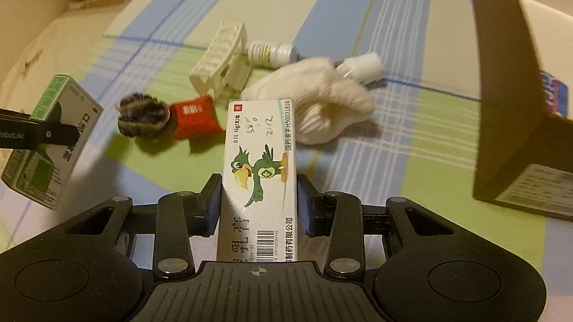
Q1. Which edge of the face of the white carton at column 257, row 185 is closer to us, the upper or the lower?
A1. lower

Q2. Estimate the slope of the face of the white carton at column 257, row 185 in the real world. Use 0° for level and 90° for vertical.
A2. 9 degrees

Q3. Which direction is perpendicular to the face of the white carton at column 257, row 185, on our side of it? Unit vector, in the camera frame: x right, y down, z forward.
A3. [0.00, -0.39, -0.92]

